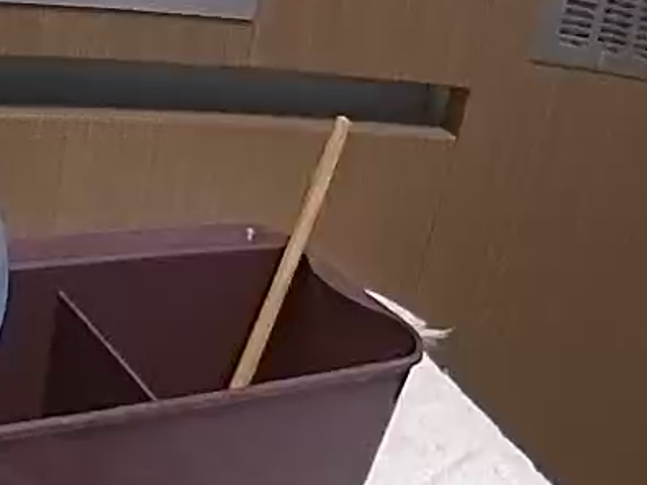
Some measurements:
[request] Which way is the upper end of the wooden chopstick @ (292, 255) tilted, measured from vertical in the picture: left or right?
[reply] Right
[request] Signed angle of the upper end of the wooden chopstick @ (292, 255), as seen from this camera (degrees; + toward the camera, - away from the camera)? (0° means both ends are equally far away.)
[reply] -23
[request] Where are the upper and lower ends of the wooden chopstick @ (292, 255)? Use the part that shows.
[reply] (345, 117) and (235, 392)
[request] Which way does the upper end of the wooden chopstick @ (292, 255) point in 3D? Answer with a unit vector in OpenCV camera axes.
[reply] x=0.34, y=-0.85, z=0.40
